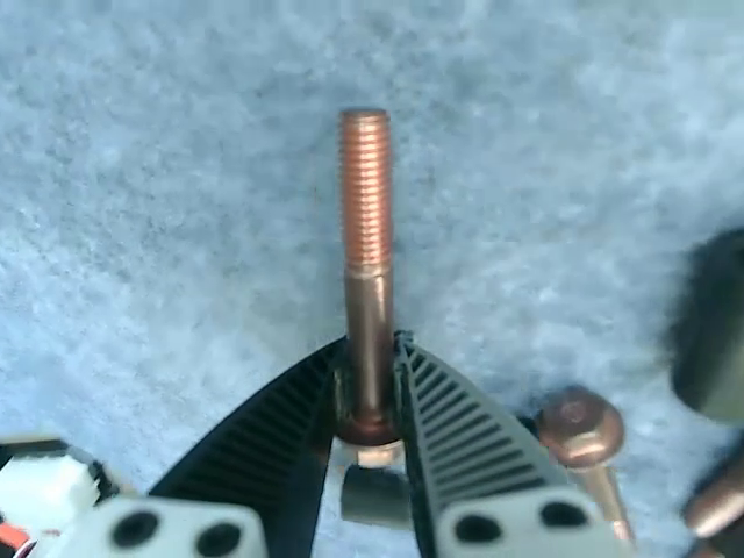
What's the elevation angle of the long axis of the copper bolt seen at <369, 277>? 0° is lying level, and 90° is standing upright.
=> 10 degrees
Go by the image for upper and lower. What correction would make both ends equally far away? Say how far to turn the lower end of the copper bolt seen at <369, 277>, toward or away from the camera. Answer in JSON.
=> {"turn": "toward", "degrees": 28}
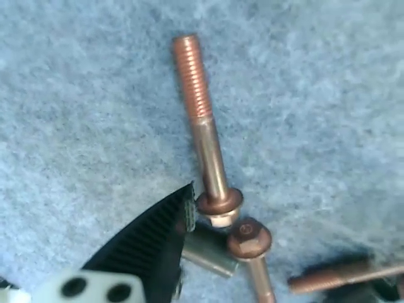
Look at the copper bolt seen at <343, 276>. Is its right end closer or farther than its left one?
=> closer
